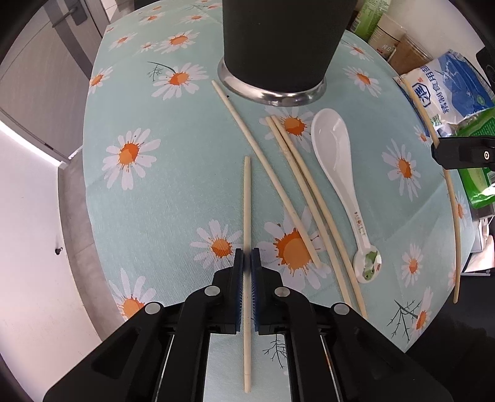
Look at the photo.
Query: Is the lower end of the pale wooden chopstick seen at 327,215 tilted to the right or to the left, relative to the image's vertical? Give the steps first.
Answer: Ends: lower 365,319; upper 274,117
Result: right
